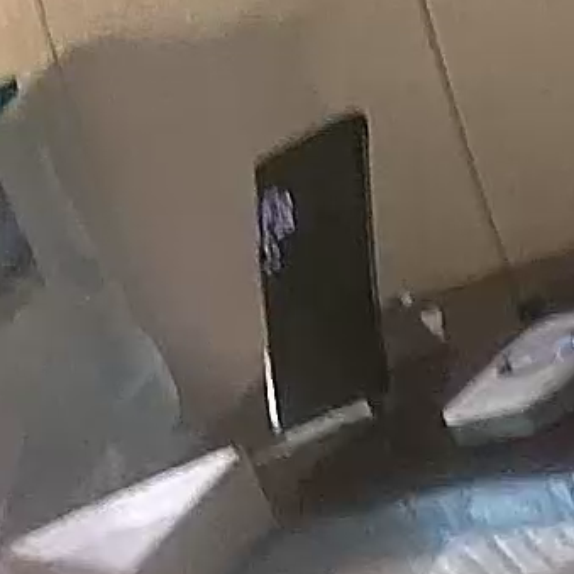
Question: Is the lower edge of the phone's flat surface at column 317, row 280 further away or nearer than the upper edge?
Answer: nearer

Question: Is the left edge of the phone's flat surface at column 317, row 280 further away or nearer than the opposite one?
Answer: further away

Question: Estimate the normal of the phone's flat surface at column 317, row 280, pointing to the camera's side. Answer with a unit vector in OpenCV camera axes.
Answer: x=-0.61, y=-0.11, z=-0.78

